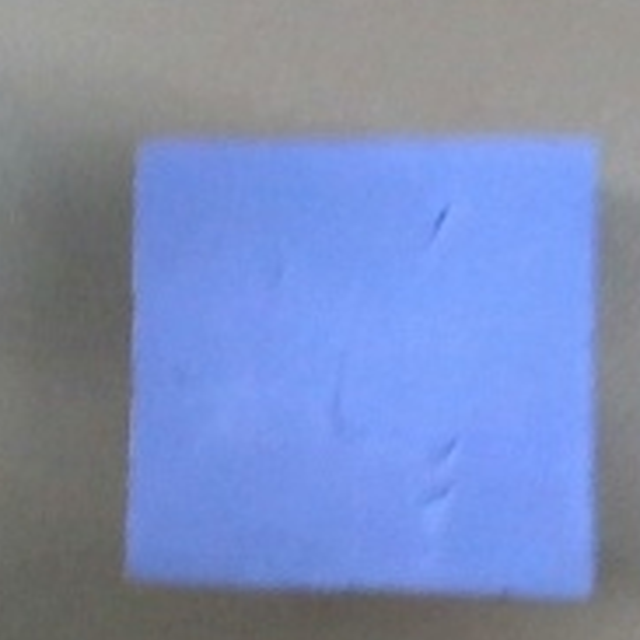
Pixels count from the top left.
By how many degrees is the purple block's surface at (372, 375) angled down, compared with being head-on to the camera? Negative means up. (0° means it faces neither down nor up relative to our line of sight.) 4
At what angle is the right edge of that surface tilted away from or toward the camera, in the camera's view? 7° toward the camera.
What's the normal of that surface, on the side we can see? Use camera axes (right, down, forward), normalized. x=-0.17, y=0.02, z=-0.99
